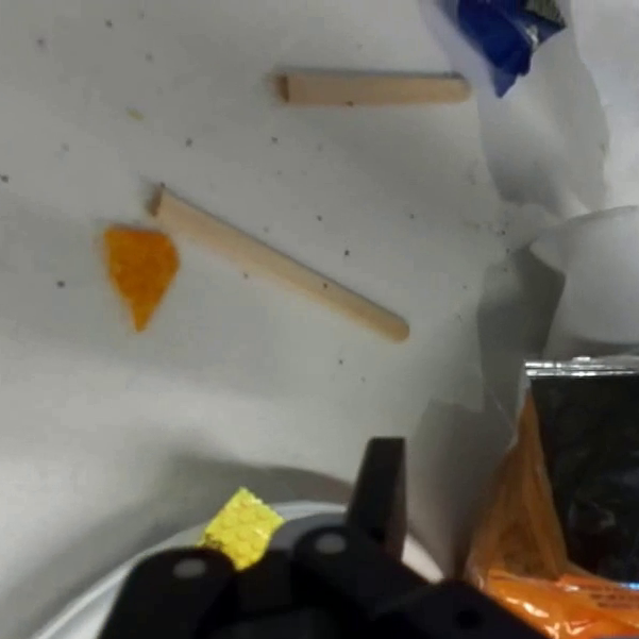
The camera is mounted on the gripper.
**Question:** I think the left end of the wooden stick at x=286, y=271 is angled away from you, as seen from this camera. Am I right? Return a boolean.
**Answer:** false

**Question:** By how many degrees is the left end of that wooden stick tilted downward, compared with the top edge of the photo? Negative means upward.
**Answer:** -27

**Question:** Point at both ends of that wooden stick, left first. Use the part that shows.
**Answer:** x=152, y=201 and x=408, y=334

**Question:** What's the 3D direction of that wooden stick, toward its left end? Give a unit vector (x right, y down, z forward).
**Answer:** [-0.74, -0.36, -0.57]

